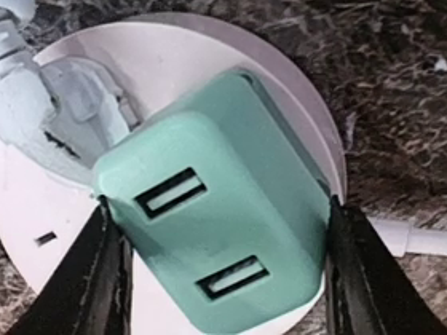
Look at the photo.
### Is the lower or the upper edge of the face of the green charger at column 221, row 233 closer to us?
Upper

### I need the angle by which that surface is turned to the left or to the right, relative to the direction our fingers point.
3 deg left

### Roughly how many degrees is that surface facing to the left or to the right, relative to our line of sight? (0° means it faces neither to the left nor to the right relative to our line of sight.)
6 deg left

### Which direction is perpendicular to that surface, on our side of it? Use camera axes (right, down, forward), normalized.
x=-0.08, y=0.31, z=-0.95

